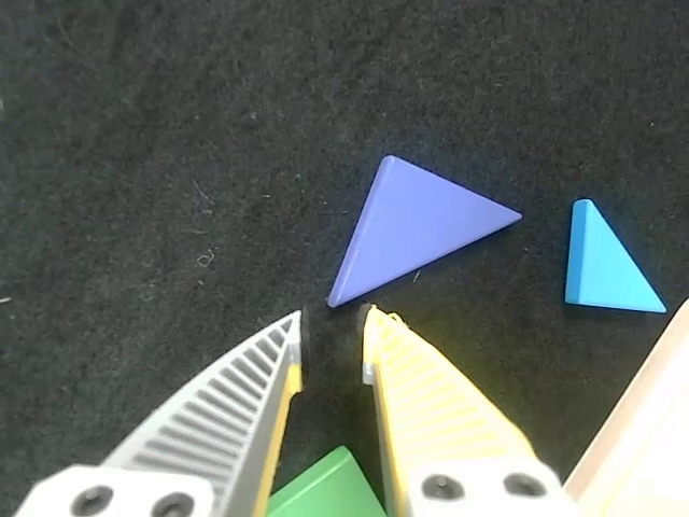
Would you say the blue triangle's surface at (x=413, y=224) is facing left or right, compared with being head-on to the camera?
Right.
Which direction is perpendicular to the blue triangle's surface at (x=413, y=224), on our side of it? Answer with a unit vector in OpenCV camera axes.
x=0.19, y=0.05, z=-0.98
